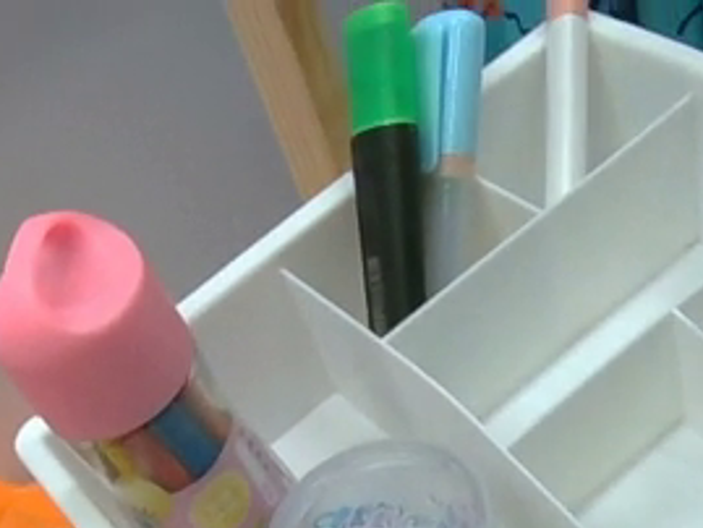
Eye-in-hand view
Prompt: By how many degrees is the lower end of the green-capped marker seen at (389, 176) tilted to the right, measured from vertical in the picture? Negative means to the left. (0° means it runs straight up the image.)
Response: 4

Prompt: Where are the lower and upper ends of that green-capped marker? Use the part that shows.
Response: (399, 332) and (377, 2)

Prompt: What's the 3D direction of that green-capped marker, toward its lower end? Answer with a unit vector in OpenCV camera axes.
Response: (0.08, 0.99, -0.06)

